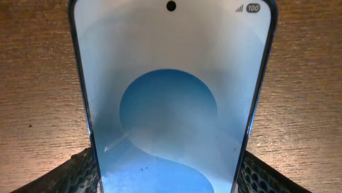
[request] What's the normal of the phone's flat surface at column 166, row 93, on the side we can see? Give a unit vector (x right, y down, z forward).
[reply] (-0.03, 0.38, -0.92)
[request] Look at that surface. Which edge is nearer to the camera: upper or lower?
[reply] Upper
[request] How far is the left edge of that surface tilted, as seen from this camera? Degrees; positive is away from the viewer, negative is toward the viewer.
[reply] 3
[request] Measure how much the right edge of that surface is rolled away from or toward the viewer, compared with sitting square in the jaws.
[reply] 2 degrees toward
